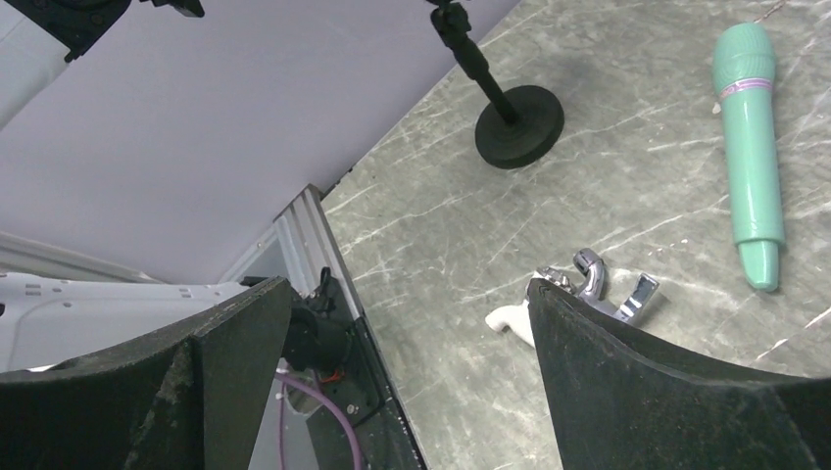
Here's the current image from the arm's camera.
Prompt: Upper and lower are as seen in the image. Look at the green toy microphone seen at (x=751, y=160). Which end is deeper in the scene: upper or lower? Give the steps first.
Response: Ends: upper (x=737, y=25); lower (x=764, y=291)
Axis, lower to upper (right, down, forward): (0.13, -0.95, 0.27)
Result: upper

